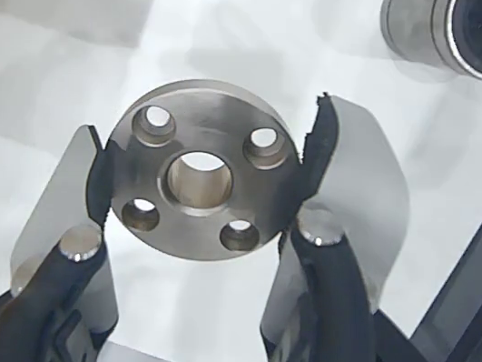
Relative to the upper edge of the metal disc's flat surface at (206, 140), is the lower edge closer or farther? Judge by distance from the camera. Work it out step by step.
Normal (right, down, forward): (0.01, 0.41, -0.91)
Result: Farther.
